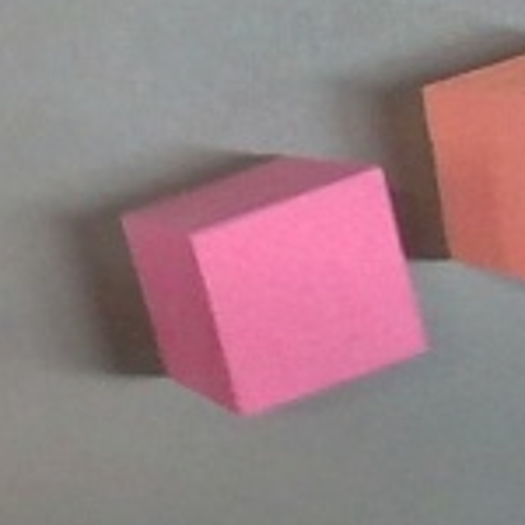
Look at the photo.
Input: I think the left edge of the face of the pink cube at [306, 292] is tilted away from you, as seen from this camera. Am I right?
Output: nope
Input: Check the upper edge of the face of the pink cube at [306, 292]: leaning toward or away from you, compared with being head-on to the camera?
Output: toward me
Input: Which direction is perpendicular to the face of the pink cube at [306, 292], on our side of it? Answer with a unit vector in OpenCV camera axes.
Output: (0.42, 0.15, -0.90)
